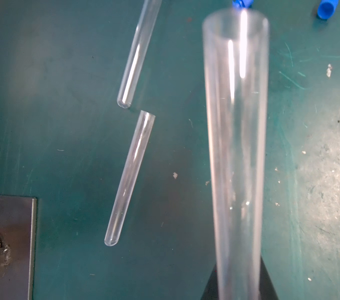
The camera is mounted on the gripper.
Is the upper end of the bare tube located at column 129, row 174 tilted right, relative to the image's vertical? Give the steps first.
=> Ends: upper column 147, row 112; lower column 110, row 245
Result: Yes.
